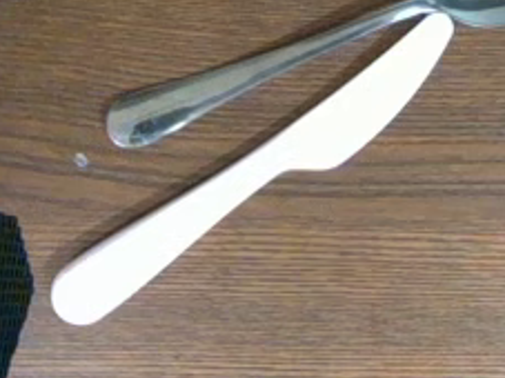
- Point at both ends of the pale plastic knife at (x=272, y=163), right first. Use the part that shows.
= (x=462, y=38) and (x=53, y=307)
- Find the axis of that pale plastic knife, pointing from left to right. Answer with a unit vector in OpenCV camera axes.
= (0.83, -0.53, -0.20)
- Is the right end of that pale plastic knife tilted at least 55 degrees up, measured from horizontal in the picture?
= no
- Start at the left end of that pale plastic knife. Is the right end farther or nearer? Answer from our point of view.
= nearer
